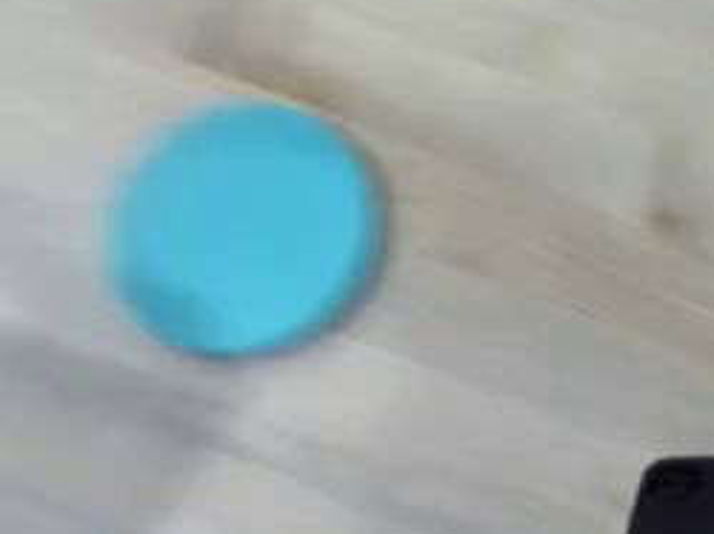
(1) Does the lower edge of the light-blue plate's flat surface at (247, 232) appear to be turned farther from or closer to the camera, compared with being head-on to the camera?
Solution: Closer.
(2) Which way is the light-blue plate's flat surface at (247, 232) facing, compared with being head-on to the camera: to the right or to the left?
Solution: Left.
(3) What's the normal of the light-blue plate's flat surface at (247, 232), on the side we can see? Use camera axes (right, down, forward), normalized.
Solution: (-0.46, -0.18, -0.87)
